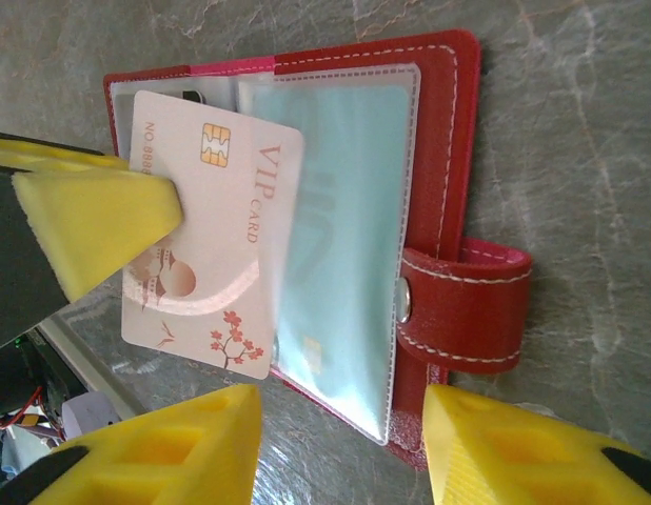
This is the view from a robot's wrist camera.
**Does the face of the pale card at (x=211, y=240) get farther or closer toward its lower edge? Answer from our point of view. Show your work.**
Normal (right, down, forward): [-0.26, 0.28, -0.92]
Result: Farther

